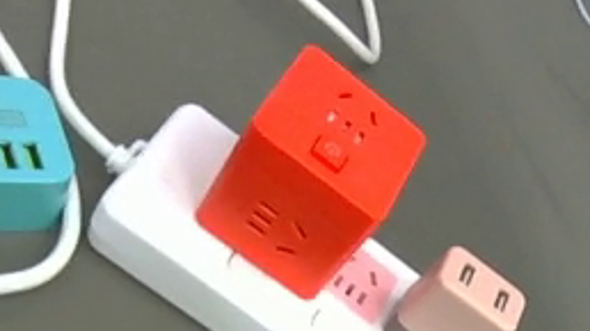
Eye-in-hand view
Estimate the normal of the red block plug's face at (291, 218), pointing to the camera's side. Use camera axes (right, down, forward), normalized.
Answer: [-0.36, 0.53, -0.76]
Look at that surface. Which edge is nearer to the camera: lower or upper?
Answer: upper
